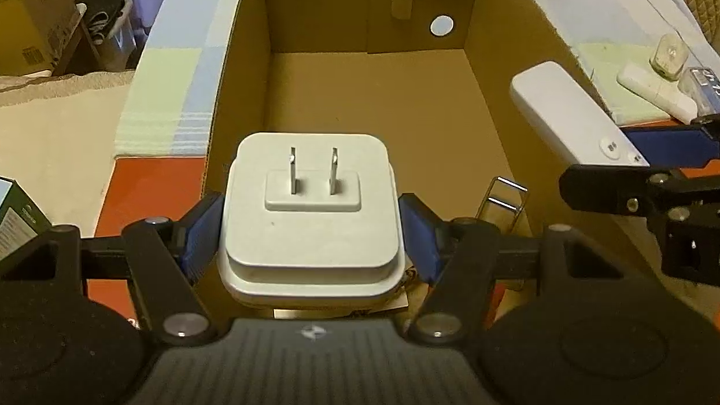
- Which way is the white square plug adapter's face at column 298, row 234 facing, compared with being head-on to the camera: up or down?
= up
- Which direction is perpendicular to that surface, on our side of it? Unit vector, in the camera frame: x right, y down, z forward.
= (0.09, -0.62, -0.78)
